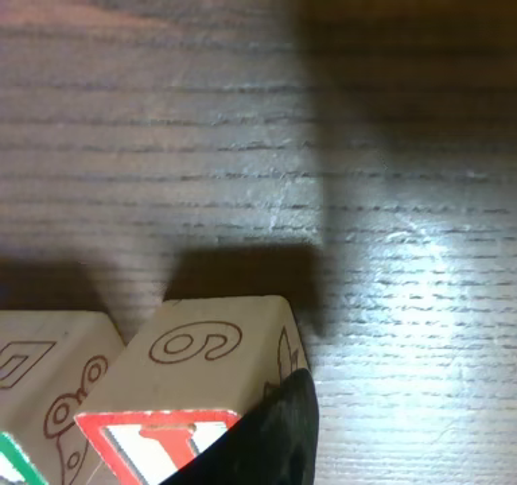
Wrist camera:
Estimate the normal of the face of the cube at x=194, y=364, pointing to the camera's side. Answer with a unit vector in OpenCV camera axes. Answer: (-0.22, -0.86, -0.45)
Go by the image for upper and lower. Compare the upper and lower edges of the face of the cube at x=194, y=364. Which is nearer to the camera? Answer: Lower.
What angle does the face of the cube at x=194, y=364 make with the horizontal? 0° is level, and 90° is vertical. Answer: 88°.
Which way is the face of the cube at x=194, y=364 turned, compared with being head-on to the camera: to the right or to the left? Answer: Left.
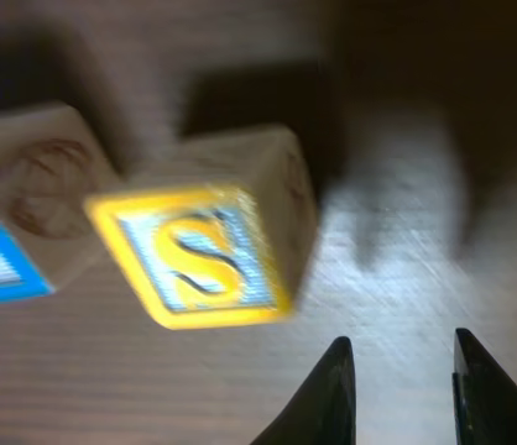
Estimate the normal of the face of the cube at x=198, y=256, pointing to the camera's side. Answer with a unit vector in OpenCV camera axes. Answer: (-0.29, 0.47, -0.84)
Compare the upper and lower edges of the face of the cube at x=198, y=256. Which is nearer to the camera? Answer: Upper.
